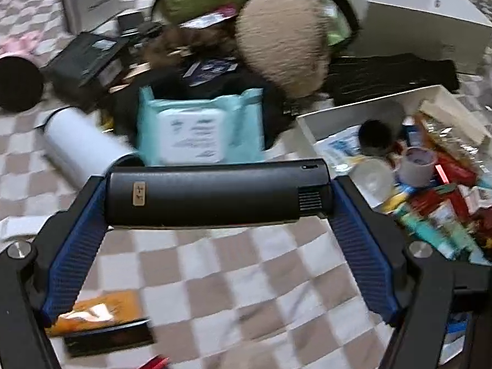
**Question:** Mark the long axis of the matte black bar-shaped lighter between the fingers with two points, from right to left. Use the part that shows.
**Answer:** (330,185) and (104,201)

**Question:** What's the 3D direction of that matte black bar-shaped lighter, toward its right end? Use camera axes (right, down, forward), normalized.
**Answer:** (0.99, -0.08, 0.08)

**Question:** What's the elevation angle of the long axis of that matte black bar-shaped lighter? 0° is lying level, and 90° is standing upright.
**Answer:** 5°

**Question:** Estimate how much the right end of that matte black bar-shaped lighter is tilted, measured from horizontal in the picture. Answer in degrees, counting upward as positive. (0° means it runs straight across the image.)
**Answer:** 4

